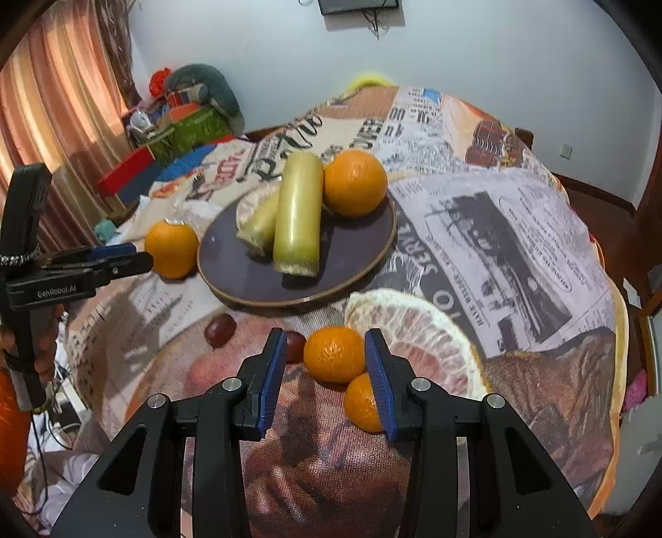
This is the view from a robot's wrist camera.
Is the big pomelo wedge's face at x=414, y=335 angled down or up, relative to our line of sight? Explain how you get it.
Normal (right, down, forward): (-0.43, -0.49, -0.76)
Result: Up.

